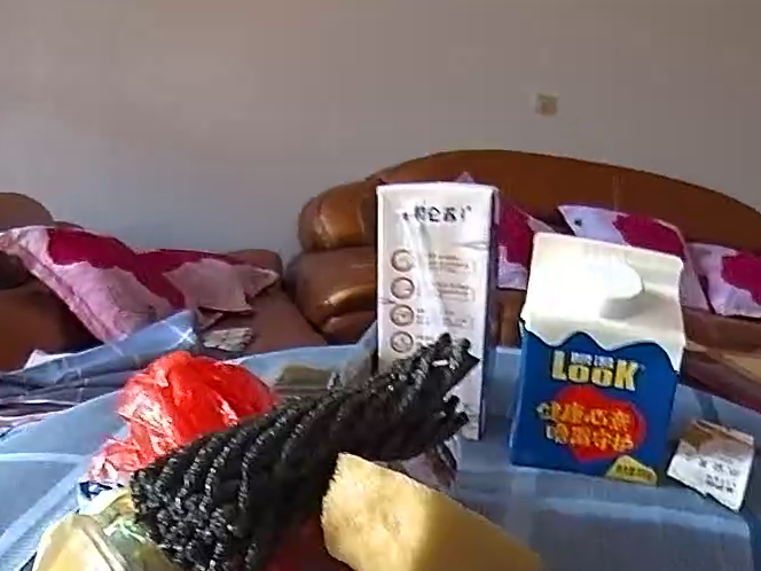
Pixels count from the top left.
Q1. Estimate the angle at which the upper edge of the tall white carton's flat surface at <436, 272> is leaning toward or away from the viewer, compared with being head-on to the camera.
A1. 6° toward the viewer

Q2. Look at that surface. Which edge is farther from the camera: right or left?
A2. the left edge

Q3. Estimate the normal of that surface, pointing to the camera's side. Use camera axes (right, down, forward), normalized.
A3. x=-0.27, y=0.13, z=-0.95

